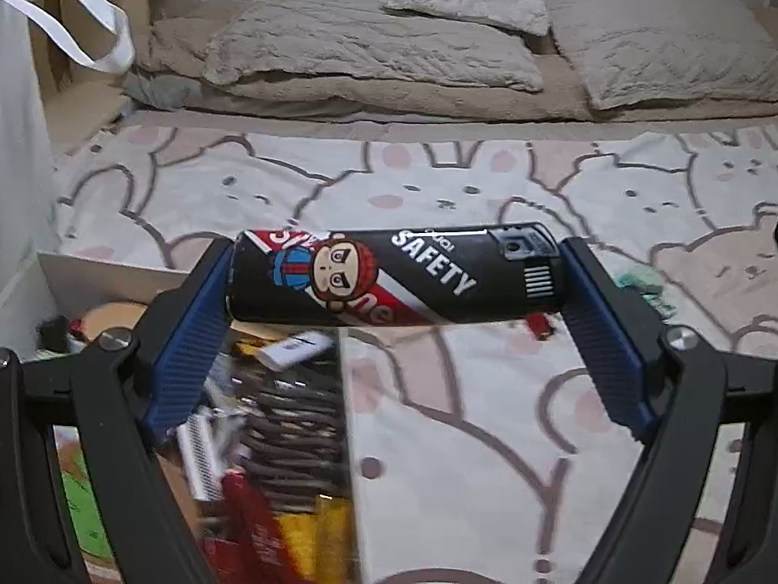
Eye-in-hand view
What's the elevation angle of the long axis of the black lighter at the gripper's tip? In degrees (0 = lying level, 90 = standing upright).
2°
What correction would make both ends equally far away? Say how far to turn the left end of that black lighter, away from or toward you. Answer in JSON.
{"turn": "none", "degrees": 0}
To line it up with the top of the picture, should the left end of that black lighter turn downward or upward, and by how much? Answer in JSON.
{"turn": "up", "degrees": 1}
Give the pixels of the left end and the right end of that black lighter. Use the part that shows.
column 226, row 275 and column 566, row 270
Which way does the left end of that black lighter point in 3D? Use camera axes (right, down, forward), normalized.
[-1.00, 0.01, 0.02]
